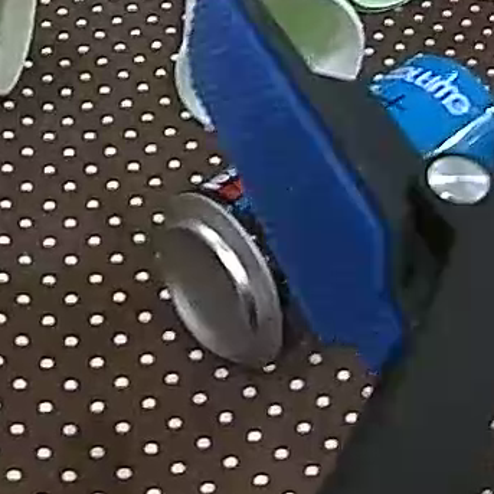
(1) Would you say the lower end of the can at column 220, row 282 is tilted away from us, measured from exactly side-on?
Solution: Yes
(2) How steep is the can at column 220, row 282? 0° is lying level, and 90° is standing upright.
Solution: 34°
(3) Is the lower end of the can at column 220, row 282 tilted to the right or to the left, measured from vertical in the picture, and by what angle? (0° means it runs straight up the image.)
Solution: Right by 25°
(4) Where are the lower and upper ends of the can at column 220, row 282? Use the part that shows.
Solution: column 260, row 369 and column 177, row 194
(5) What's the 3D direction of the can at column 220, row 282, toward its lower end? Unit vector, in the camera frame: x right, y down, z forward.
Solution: [0.44, 0.88, 0.20]
